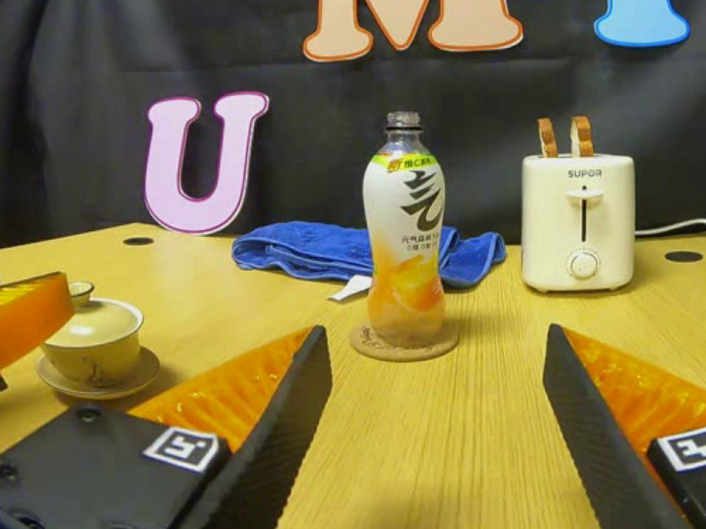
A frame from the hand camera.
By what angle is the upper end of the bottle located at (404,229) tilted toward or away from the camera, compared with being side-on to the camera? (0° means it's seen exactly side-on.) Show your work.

Ends: upper (402,112); lower (409,346)
Axis, lower to upper (right, down, forward): x=-0.05, y=-0.92, z=-0.39
Result: toward by 20°

